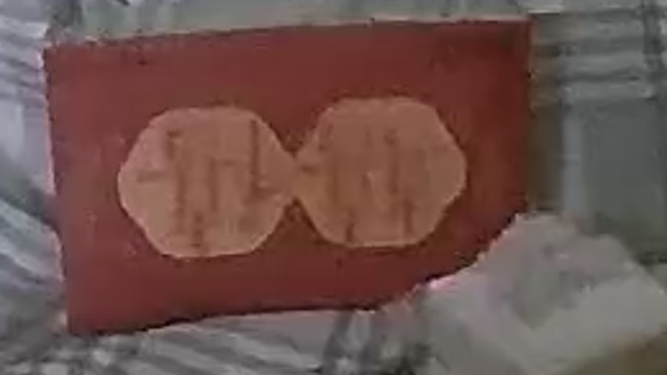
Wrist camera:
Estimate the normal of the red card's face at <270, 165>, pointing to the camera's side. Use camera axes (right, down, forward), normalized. x=0.07, y=0.22, z=-0.97
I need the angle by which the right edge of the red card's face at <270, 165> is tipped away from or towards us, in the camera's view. 2° away
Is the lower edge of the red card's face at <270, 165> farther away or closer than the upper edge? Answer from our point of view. Farther away
